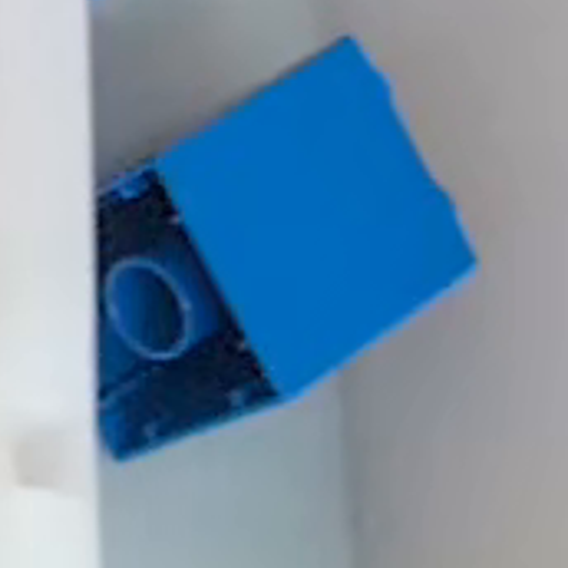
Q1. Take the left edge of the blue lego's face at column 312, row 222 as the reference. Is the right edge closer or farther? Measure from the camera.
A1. Farther

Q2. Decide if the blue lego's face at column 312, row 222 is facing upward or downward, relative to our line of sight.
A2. Up

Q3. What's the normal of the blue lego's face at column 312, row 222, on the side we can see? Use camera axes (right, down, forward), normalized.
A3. (0.65, -0.29, -0.71)

